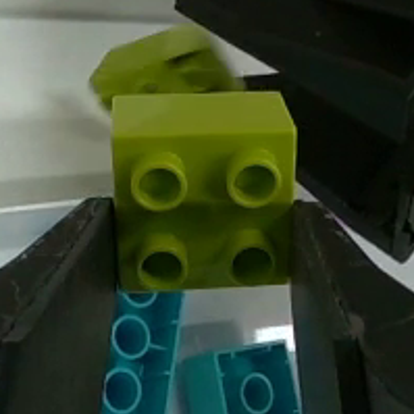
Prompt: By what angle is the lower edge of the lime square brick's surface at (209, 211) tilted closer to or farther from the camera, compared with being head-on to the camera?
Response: 28 degrees farther from the camera

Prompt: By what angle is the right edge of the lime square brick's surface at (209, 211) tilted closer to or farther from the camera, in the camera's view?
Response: 4 degrees farther from the camera

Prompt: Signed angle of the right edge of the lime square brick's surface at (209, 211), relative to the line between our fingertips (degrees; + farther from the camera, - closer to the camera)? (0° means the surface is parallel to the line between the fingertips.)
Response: 6

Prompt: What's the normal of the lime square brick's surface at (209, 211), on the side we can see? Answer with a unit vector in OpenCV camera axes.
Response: x=0.06, y=0.46, z=-0.88

